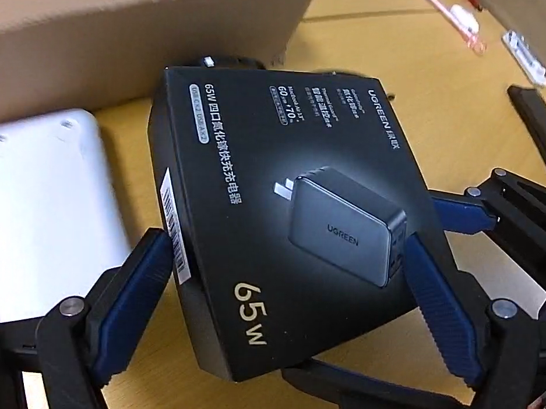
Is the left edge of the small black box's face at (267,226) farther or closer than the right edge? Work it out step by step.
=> Normal (right, down, forward): [0.36, -0.29, -0.89]
Result: Closer
